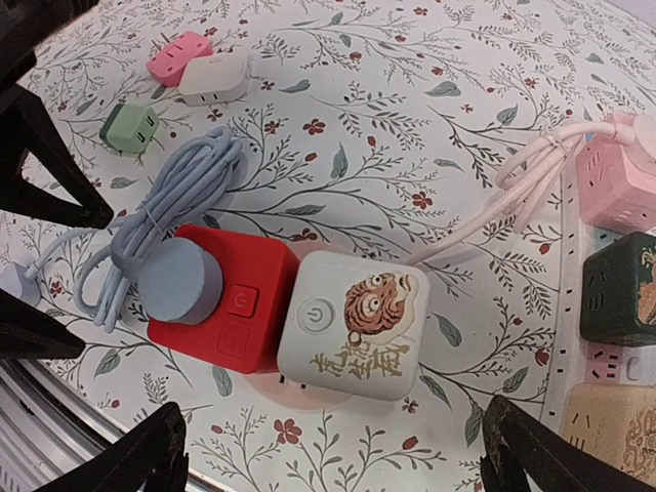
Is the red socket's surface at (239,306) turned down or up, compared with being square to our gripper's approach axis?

Up.

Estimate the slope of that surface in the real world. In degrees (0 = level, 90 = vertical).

3 degrees.

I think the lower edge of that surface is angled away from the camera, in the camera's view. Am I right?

No.

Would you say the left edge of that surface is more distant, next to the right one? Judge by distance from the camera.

Yes.

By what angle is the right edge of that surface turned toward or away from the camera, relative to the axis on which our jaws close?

Toward by 6 degrees.

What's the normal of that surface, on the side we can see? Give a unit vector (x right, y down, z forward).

(-0.13, -0.31, -0.94)

